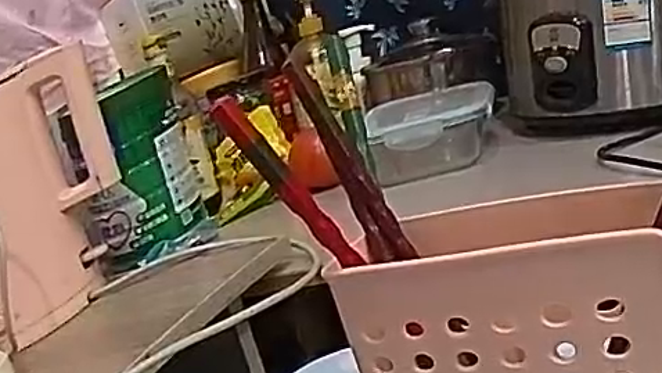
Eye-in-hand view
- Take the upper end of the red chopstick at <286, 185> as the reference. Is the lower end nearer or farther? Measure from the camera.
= farther
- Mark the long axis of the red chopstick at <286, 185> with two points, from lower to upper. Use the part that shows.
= <359, 271> and <214, 100>
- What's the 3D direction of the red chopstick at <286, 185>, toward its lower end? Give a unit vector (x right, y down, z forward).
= (0.61, 0.73, 0.32)
